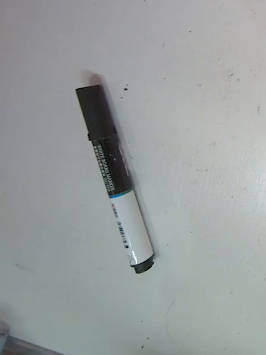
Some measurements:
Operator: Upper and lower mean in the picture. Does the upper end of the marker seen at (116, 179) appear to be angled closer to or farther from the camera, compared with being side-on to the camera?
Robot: Closer to the camera
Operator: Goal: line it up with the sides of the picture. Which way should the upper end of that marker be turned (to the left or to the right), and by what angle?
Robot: Turn it 17 degrees to the right
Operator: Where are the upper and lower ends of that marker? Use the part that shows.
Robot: (88, 86) and (144, 271)
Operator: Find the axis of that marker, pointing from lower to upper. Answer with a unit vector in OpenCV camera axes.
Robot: [-0.30, -0.94, -0.18]
